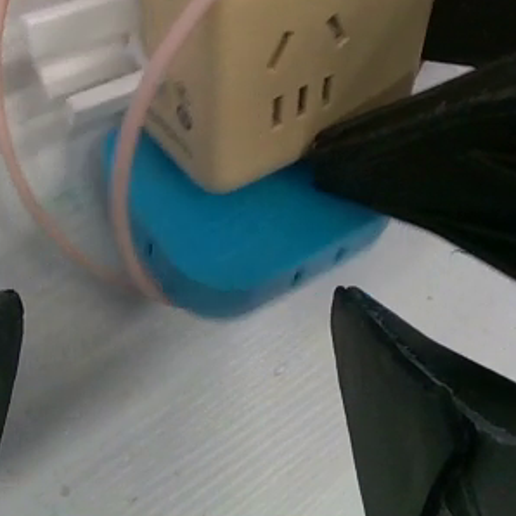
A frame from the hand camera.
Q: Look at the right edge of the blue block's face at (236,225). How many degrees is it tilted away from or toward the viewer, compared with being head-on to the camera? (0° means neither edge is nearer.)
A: Away by 6°.
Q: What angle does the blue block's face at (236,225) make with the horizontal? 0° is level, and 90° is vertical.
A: 36°.
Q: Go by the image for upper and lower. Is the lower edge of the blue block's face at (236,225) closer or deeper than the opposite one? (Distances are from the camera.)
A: Closer.
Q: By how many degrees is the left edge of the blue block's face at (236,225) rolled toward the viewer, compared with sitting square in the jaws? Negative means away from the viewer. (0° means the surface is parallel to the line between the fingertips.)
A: 3
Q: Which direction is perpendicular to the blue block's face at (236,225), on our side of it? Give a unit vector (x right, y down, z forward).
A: [0.13, -0.31, -0.94]
